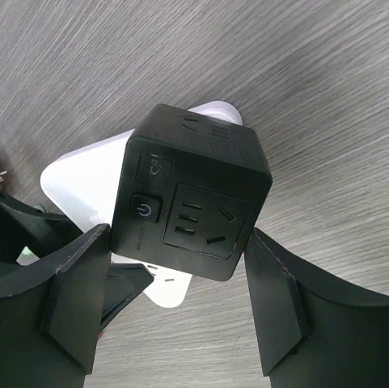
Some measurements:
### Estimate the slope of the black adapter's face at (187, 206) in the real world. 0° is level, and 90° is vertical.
24 degrees.

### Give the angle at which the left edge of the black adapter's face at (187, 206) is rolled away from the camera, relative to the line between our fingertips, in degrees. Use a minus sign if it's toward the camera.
6

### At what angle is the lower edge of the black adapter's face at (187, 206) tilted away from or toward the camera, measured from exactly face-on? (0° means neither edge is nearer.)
Away by 29 degrees.

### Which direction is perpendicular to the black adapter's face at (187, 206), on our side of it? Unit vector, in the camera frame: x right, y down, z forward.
[-0.08, 0.44, -0.89]

